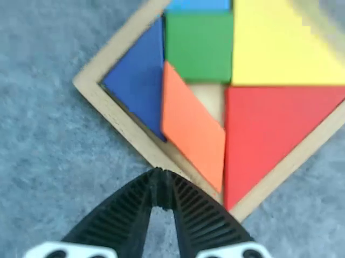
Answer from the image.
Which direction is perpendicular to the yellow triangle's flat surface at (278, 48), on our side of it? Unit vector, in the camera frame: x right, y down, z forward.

x=-0.02, y=0.05, z=-1.00

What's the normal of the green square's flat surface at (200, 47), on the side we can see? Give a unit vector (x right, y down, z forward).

x=-0.03, y=0.07, z=-1.00

